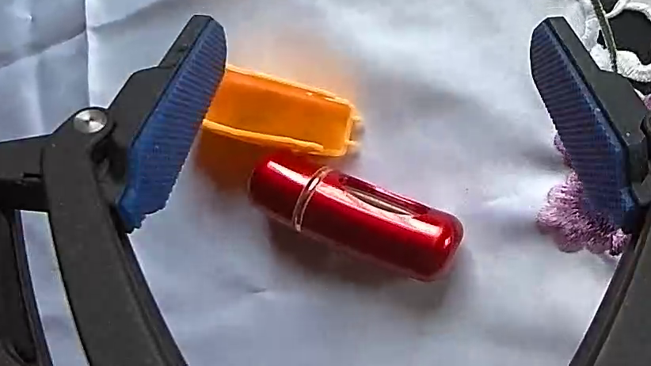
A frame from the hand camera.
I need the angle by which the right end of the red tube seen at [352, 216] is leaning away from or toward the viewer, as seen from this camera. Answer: Toward the viewer by 12°
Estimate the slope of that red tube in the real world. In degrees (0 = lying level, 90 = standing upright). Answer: 1°
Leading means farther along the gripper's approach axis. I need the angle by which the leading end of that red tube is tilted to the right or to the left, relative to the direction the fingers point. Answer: To the left by 66°
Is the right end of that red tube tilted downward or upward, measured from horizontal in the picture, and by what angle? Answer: Downward by 22°
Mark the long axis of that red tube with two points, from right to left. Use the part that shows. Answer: [457, 253] and [252, 170]
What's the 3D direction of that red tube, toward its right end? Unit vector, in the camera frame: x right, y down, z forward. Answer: (0.87, 0.40, -0.28)
